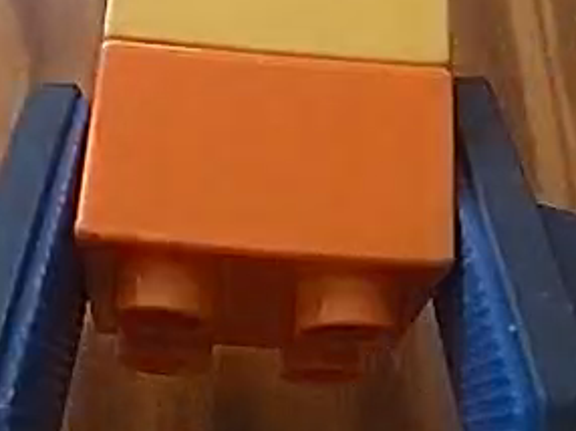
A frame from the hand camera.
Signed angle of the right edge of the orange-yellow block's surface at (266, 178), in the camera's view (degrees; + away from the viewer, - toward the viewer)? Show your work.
Normal (right, down, forward): (0.06, -0.38, -0.92)
Result: 3
